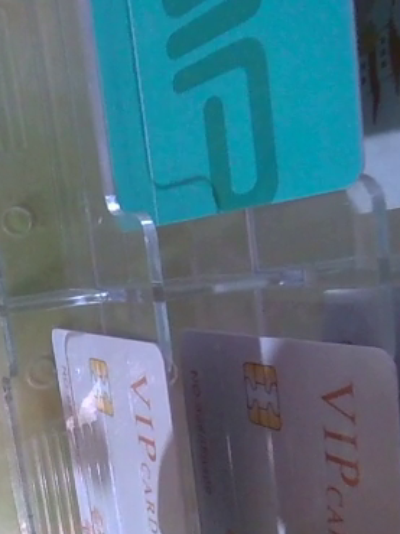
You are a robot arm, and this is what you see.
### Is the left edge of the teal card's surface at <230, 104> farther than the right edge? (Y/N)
Y

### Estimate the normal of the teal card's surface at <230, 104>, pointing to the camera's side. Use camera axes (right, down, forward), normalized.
x=-0.71, y=0.11, z=-0.69

